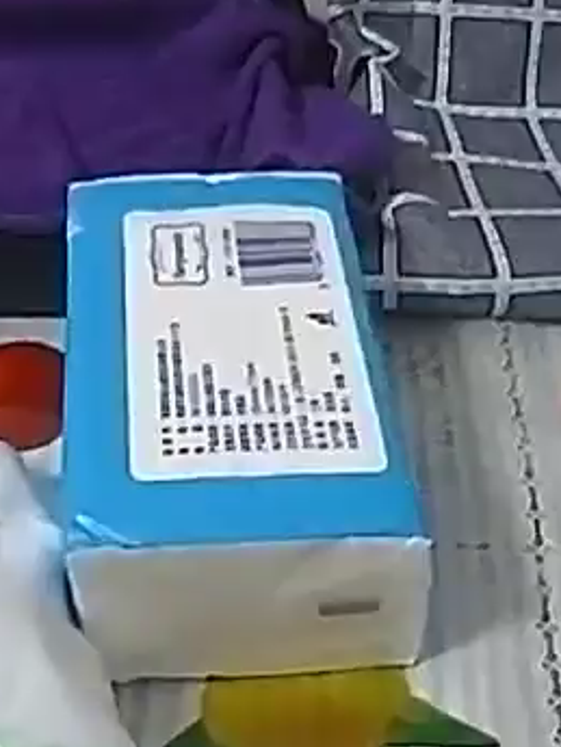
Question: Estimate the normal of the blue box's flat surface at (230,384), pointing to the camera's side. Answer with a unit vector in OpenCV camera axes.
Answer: (0.04, -0.74, -0.67)

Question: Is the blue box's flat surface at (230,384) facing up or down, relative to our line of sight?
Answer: up

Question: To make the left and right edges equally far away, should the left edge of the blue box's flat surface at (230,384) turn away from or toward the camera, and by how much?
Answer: turn it away from the camera by 1 degree

